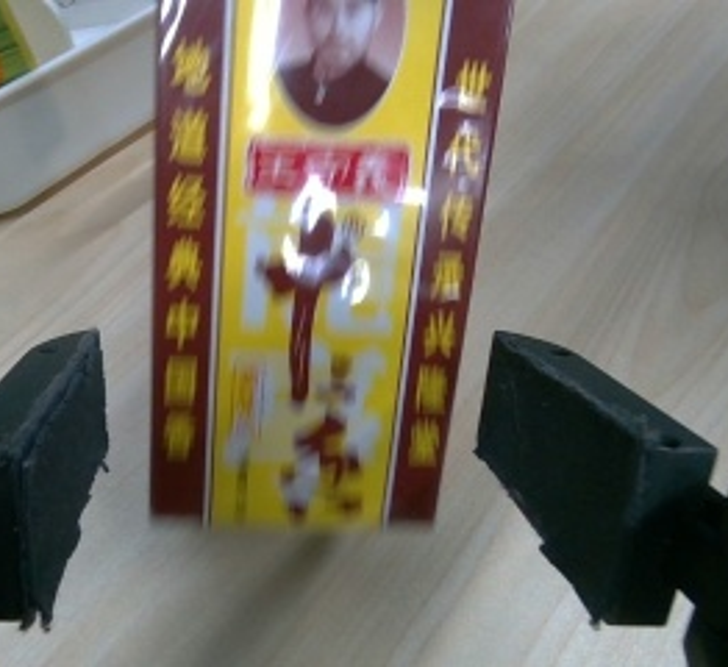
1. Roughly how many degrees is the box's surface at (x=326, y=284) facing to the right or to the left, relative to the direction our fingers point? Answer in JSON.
{"direction": "none", "degrees": 0}
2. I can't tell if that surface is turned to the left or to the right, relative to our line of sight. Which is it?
right
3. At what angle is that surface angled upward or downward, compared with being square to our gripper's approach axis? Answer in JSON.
{"direction": "up", "degrees": 7}
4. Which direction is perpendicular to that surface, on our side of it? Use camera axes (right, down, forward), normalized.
x=0.20, y=0.19, z=-0.96
